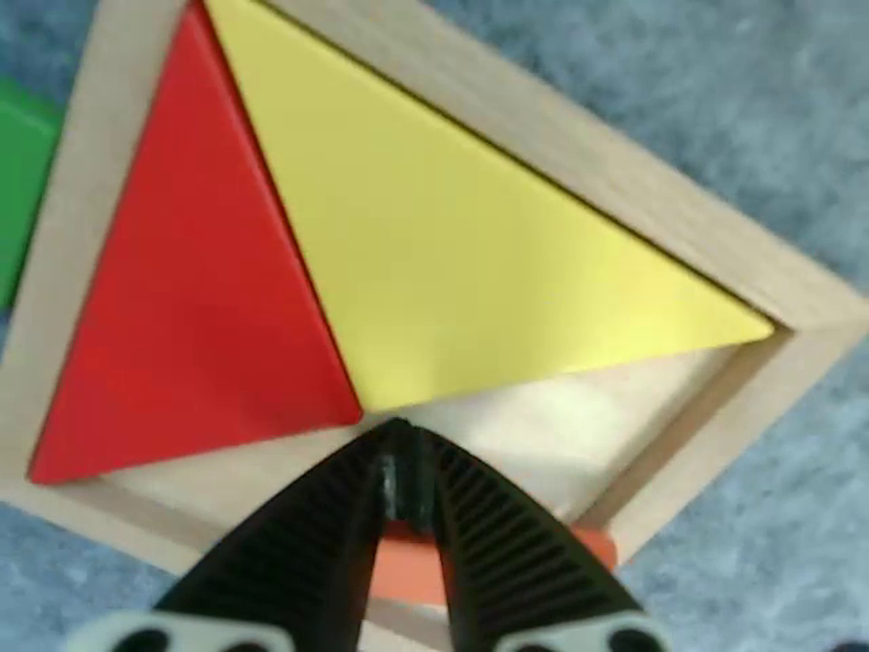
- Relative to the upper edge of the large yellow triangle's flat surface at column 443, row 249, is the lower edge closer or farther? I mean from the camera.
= farther
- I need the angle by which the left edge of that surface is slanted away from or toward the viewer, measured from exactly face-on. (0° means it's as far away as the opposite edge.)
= 3° away
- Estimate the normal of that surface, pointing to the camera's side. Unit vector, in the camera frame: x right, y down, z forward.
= x=-0.07, y=0.45, z=-0.89
